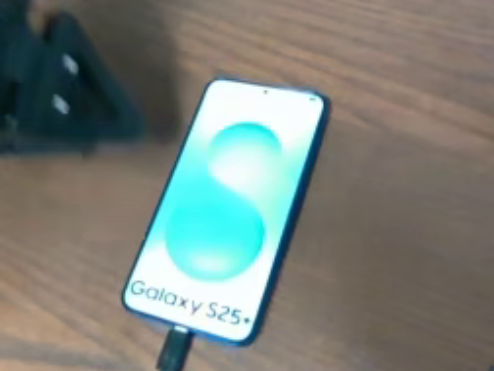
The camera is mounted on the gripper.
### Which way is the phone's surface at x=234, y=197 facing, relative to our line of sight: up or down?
up

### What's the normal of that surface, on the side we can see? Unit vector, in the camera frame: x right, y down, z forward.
(-0.05, -0.49, -0.87)

